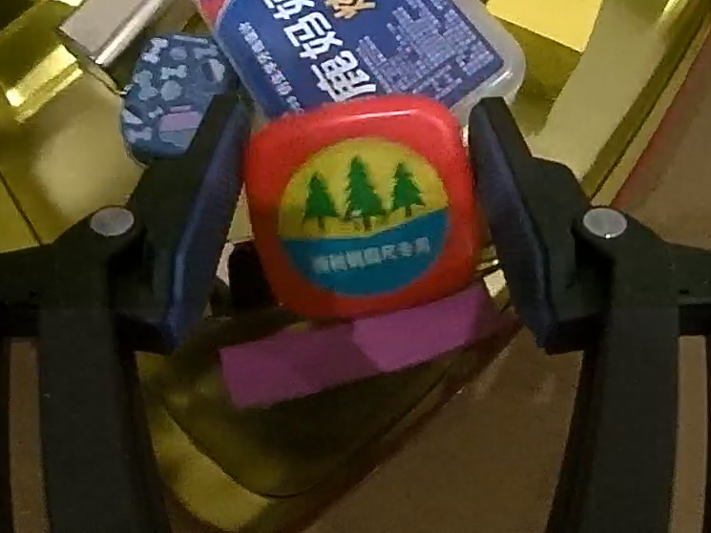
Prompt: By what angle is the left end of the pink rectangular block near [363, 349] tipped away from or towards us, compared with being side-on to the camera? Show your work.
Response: Ends: left [224, 377]; right [498, 307]
Axis, right to left (right, down, forward): [-0.96, 0.27, 0.01]
Result: Away from us by 2°.

